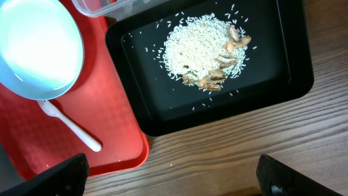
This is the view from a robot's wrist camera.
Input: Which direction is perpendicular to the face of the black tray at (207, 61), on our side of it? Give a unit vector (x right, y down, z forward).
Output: (-0.09, 0.27, -0.96)
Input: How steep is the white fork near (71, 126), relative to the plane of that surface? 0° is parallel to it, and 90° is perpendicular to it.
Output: 0°
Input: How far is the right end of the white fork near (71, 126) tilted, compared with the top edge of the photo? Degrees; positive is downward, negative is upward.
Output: 39
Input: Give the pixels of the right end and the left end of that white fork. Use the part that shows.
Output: (100, 149) and (39, 99)
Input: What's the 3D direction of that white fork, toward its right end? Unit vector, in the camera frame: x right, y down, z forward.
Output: (0.74, 0.66, 0.12)
